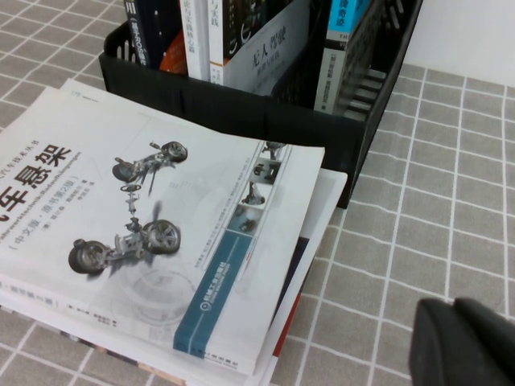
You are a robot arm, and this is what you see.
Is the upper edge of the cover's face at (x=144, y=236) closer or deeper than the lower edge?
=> deeper
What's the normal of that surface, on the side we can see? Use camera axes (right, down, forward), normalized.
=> x=0.06, y=-0.67, z=-0.74
